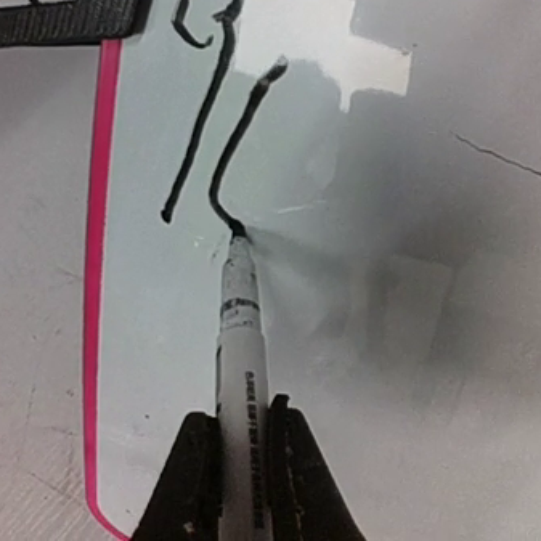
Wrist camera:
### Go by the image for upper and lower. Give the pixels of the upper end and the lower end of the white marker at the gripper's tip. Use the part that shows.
(239, 235) and (244, 540)

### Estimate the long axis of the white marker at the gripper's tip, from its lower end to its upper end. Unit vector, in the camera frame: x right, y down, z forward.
x=-0.06, y=-0.64, z=0.76

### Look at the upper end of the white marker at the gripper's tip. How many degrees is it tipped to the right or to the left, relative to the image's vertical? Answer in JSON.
{"direction": "left", "degrees": 1}

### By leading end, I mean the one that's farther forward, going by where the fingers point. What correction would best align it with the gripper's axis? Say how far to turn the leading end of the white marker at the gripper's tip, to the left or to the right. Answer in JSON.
{"turn": "right", "degrees": 1}

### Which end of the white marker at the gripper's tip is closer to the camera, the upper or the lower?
Lower

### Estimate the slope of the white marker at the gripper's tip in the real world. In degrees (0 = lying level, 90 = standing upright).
28 degrees

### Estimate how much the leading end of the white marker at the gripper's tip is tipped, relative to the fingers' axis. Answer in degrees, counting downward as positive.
-2

